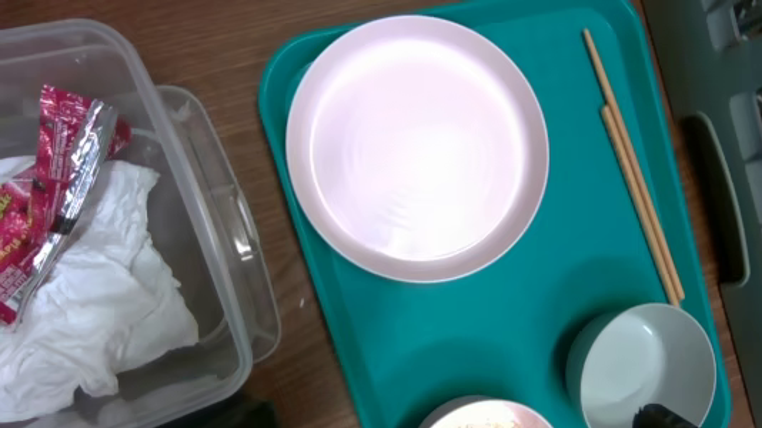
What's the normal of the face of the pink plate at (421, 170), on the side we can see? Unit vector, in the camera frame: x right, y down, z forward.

x=0.10, y=-0.05, z=-0.99

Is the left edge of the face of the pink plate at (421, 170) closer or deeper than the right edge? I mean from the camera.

Closer.

